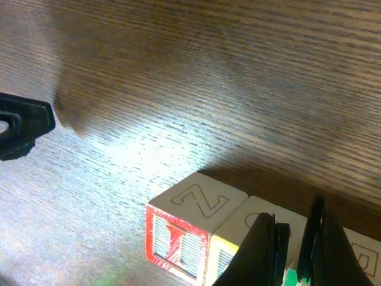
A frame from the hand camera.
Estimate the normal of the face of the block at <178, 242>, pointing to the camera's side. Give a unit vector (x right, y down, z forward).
[-0.64, 0.27, -0.72]
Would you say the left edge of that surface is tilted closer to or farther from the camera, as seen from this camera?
farther
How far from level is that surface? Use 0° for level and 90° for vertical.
3 degrees
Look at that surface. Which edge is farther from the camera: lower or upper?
lower
